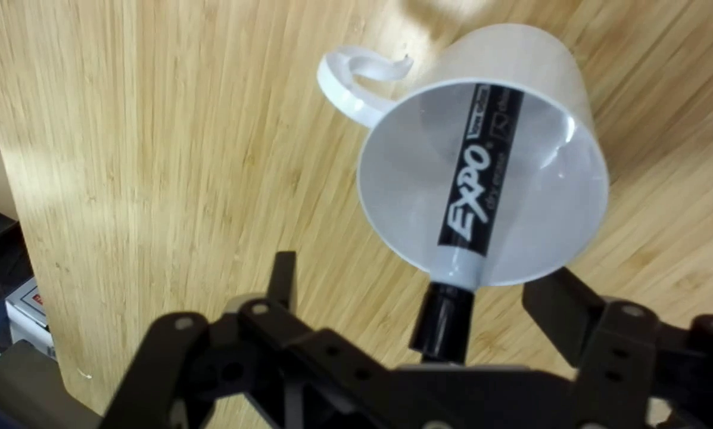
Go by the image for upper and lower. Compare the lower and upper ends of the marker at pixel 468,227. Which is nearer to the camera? the lower end
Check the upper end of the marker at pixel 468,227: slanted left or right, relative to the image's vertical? right
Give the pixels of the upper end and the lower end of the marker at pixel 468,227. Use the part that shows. 502,85 and 435,365
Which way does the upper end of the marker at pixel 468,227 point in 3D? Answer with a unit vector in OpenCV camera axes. [0.27, -0.94, 0.19]
